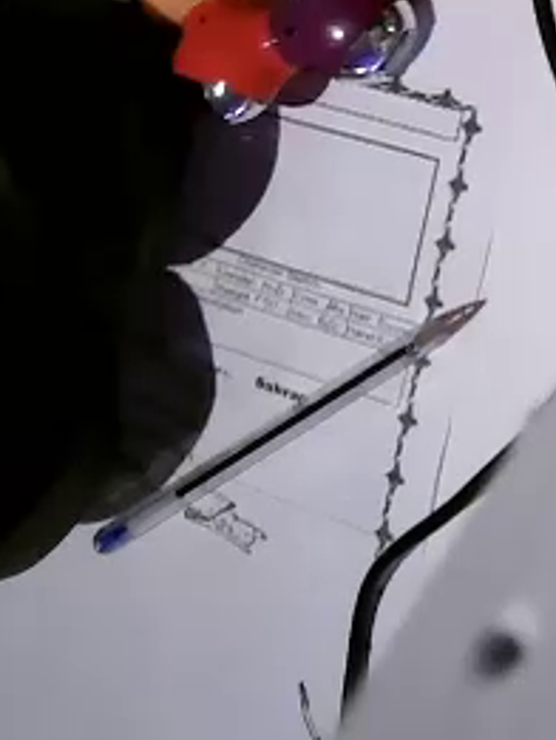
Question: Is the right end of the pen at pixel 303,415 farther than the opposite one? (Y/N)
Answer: N

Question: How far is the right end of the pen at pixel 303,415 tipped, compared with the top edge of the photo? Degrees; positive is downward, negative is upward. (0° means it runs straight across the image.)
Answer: -32

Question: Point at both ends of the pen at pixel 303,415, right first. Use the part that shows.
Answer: 481,303 and 95,547

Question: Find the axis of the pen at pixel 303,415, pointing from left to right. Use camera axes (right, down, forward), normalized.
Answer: (0.58, -0.39, -0.72)

